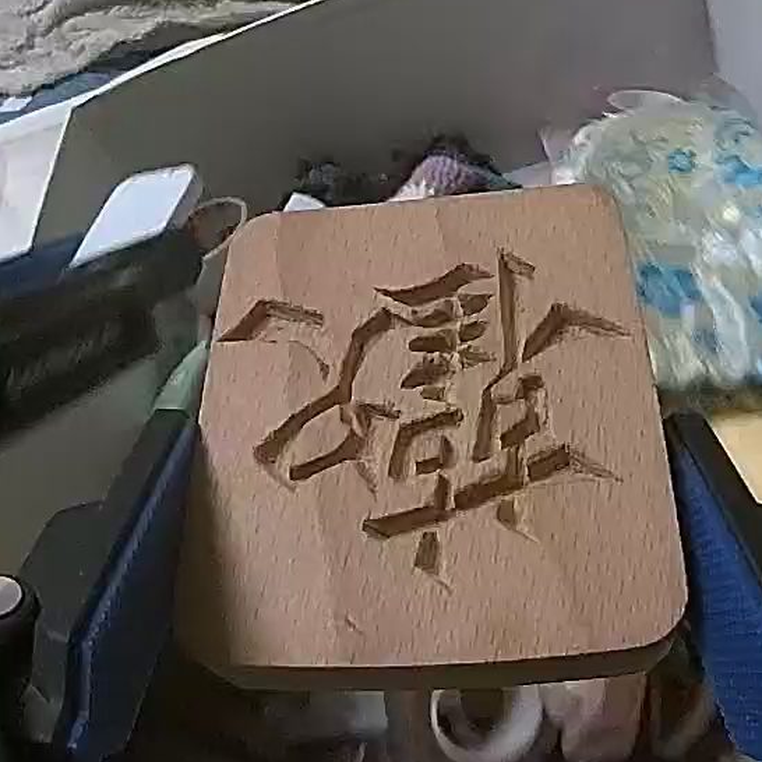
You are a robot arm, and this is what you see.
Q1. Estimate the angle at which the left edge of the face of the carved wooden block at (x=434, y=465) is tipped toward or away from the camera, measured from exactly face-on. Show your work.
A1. Normal (right, down, forward): [-0.17, -0.50, -0.85]
Result: 8° away

